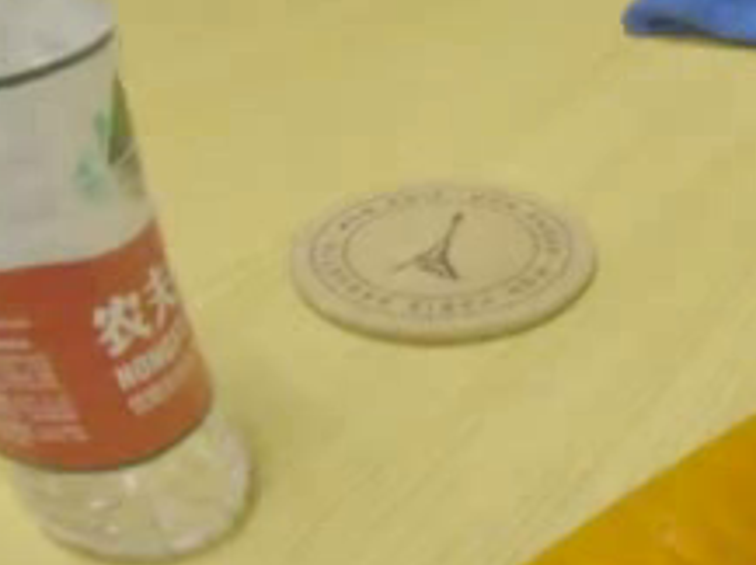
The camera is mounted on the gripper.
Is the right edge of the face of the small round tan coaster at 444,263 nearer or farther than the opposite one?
Nearer

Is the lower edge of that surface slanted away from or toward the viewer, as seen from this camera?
Toward the viewer

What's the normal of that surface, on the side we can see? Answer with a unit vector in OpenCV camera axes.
(-0.14, -0.82, -0.56)

